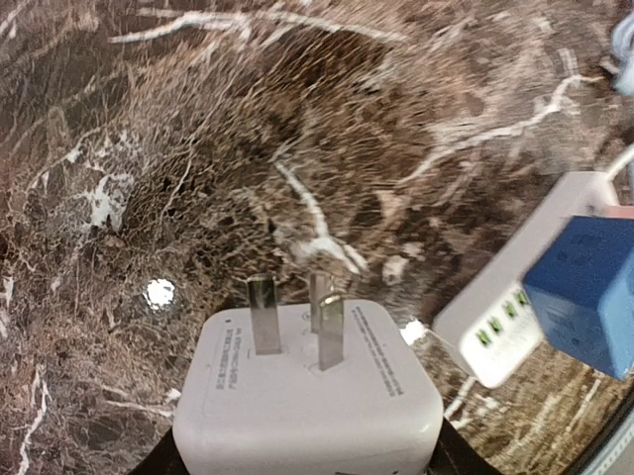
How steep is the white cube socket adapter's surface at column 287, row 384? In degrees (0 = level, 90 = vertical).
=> 77 degrees.
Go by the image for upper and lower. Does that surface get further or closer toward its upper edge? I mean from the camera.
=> Further.
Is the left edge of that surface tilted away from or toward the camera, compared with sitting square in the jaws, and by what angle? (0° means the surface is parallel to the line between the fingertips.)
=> 0 degrees.
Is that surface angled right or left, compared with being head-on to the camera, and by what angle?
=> Left by 5 degrees.
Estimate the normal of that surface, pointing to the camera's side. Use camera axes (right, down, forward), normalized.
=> (-0.02, -0.94, -0.33)
